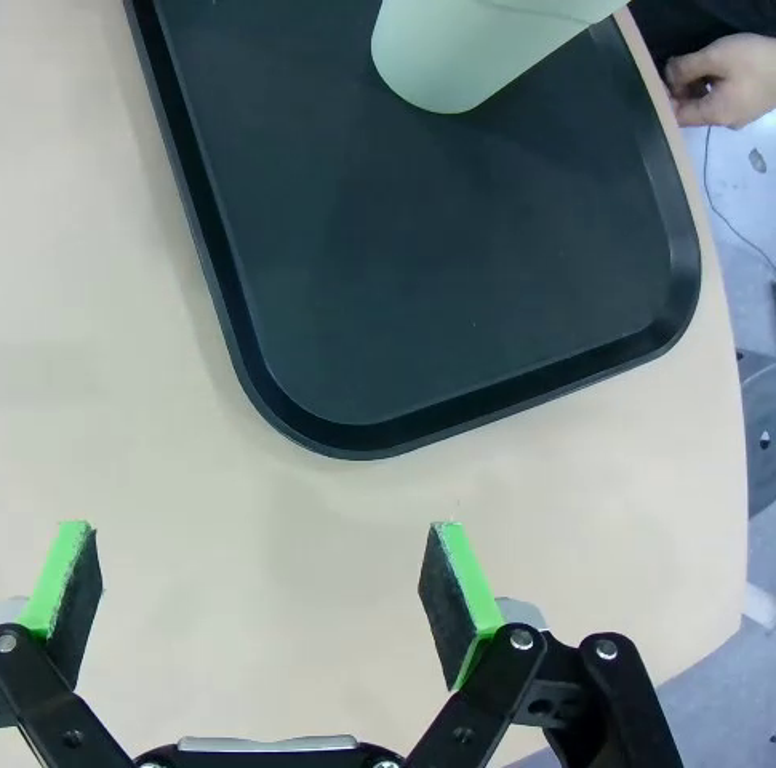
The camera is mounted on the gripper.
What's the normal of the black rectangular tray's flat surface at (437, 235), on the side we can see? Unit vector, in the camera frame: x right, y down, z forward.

(0.24, 0.06, -0.97)

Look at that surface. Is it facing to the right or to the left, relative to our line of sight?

Right.

